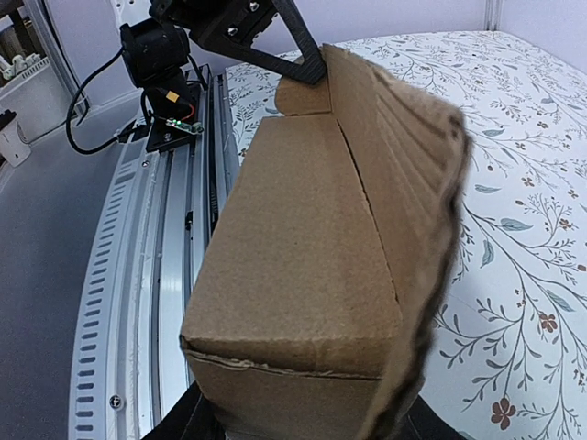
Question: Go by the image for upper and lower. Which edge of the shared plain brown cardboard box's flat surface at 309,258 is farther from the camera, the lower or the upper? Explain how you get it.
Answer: Normal (right, down, forward): [-0.06, -0.83, -0.56]
Result: Upper

